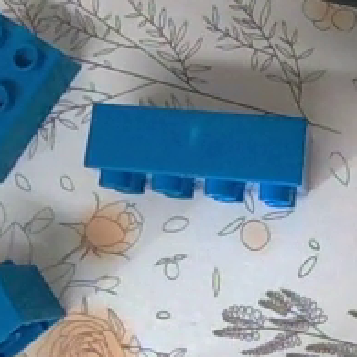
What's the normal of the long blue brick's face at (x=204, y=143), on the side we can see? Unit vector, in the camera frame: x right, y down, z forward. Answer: x=-0.22, y=-0.12, z=-0.97
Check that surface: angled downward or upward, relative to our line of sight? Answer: Up.
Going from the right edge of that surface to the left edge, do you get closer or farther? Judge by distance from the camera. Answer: Farther.
